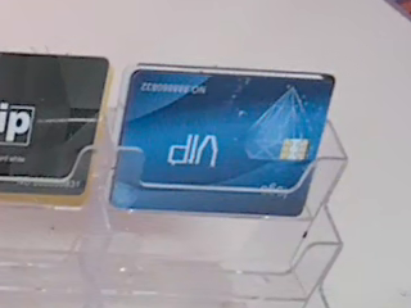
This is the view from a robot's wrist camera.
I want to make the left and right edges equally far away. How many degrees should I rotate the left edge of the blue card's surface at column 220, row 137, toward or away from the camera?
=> Turn it 29° away from the camera
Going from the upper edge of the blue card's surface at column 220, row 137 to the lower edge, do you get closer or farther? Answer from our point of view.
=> Farther
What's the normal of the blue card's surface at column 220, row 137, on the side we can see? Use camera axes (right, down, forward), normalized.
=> x=0.47, y=0.20, z=-0.86
